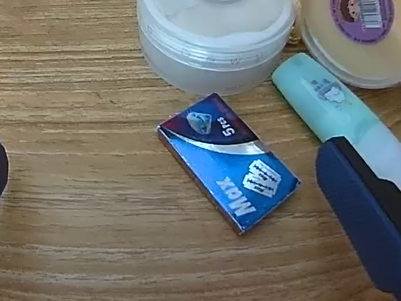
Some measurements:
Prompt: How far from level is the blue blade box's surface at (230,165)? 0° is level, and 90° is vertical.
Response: 1°.

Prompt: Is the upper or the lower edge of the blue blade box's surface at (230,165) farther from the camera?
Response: The upper edge.

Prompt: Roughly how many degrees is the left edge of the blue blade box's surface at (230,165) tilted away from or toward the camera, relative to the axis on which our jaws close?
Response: Away from the camera by 1°.

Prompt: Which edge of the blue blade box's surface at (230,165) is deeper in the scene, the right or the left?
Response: The right edge.

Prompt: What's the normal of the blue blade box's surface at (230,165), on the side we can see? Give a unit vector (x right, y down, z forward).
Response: (0.09, -0.44, -0.90)

